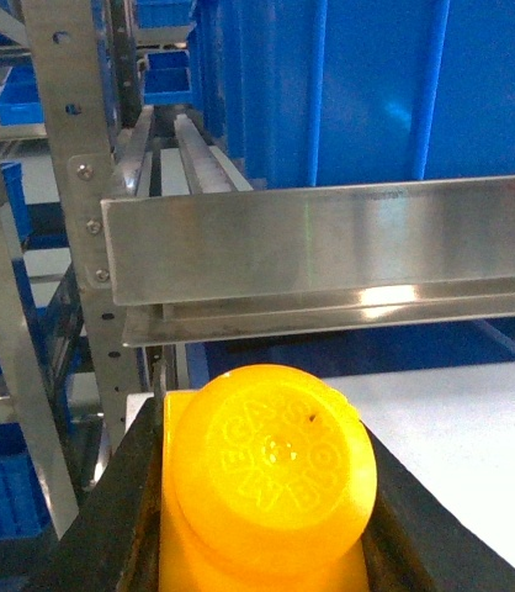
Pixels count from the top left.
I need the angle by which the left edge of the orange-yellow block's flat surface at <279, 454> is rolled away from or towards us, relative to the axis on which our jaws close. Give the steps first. Normal (right, down, forward): (0.09, -0.61, -0.79)
Line between the fingertips: (0.99, -0.03, 0.11)
Result: 1 degree towards us
